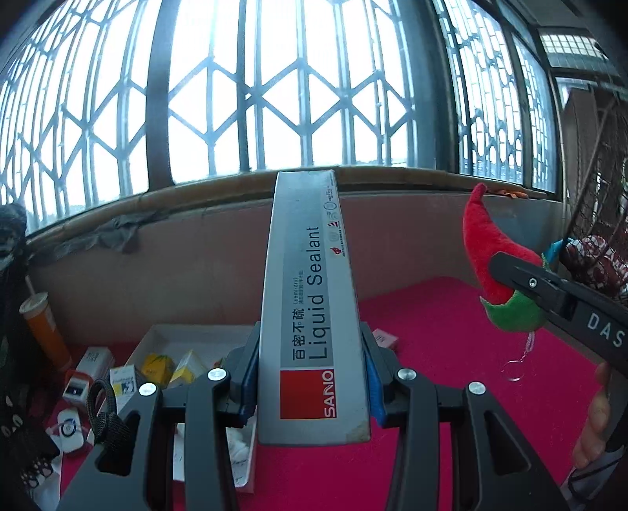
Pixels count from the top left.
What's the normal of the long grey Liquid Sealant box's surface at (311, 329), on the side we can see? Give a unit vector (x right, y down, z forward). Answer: [-0.01, -0.63, -0.78]
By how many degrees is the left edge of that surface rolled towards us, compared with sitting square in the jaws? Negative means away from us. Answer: -2
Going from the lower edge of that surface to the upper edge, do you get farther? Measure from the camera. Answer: yep
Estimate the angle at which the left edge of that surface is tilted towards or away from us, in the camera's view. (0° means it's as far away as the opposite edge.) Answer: 1° away
